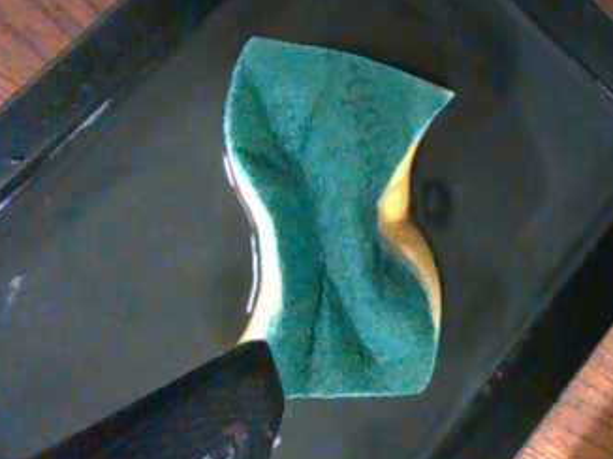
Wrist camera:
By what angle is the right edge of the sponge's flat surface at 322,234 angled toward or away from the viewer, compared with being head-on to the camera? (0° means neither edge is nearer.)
Toward the viewer by 4°.
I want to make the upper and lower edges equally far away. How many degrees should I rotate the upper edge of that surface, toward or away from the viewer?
Turn it away from the viewer by 9°.
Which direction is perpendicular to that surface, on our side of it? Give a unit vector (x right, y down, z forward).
[-0.09, 0.15, -0.98]
